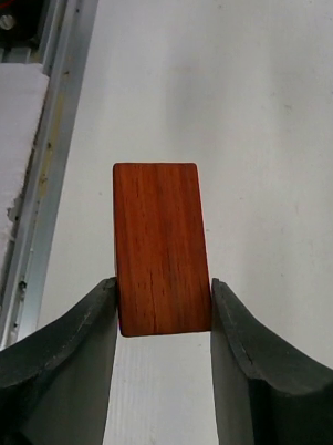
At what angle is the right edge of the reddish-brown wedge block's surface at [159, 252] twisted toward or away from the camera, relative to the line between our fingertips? Away by 9 degrees
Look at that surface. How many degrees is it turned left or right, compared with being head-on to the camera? Right by 6 degrees
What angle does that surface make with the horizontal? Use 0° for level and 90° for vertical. 14 degrees
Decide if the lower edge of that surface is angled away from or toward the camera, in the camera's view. Toward
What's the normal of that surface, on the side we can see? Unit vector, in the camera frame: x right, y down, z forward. x=0.12, y=-0.36, z=-0.93
